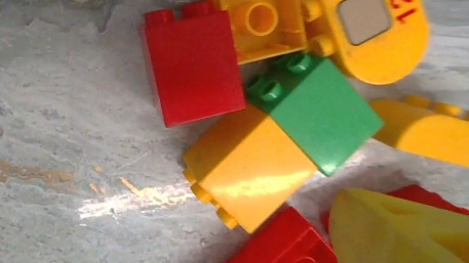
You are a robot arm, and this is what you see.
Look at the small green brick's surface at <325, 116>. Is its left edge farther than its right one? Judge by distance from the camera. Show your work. Normal (right, down, forward): [0.32, 0.27, -0.91]
Result: No
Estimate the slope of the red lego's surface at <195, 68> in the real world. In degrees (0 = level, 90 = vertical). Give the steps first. Normal (right, down, forward): [0.30, 0.27, -0.92]
Up: [0.31, 0.28, -0.91]
Result: 1 degree
